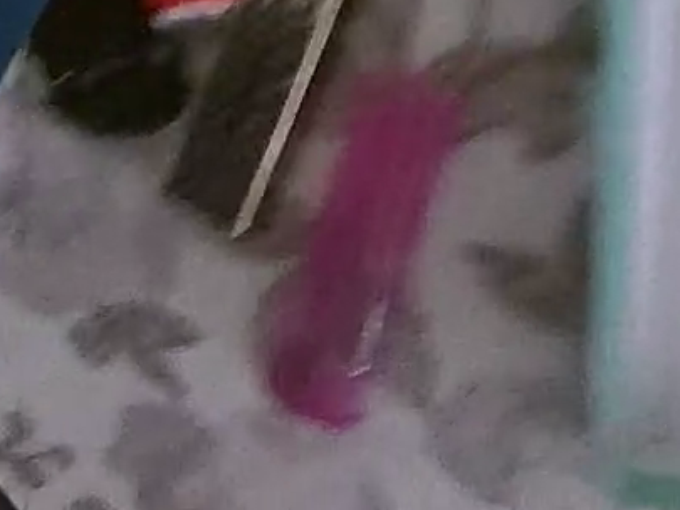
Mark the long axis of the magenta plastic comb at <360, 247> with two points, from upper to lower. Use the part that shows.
<424, 72> and <294, 418>
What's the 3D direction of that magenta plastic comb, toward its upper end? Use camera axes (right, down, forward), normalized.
(0.33, -0.91, -0.25)
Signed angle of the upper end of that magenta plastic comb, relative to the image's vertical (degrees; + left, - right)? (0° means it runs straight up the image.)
-21
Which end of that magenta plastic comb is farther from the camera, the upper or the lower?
lower
